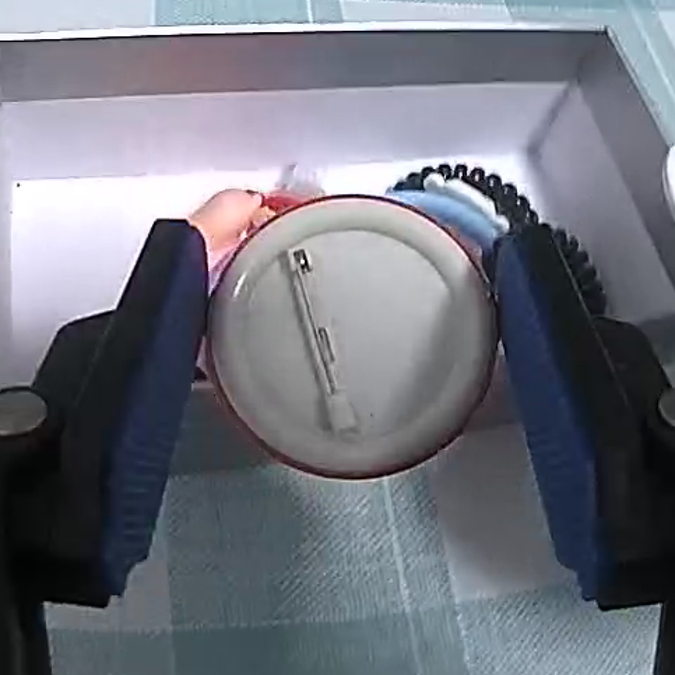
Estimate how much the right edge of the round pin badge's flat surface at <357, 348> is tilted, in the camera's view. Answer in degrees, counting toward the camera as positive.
-2
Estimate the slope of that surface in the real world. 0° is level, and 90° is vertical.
21 degrees
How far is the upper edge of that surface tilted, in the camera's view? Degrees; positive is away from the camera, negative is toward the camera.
6
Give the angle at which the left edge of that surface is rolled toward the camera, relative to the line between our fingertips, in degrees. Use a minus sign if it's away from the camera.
0
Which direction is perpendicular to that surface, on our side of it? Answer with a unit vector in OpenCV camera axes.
[0.01, -0.11, -0.99]
